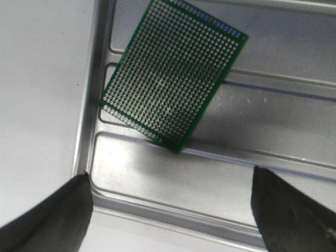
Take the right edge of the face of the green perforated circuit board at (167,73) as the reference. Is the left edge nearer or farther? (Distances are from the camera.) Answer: Farther.
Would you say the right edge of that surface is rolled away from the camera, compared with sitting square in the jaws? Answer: Nope.
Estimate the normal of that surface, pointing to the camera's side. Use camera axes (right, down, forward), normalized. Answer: (-0.18, 0.09, -0.98)
